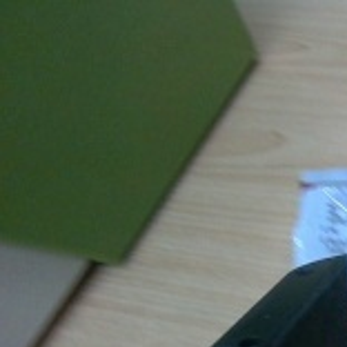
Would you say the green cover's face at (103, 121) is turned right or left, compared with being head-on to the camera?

right

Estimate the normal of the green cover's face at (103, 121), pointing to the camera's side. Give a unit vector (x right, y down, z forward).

(0.76, 0.03, -0.65)

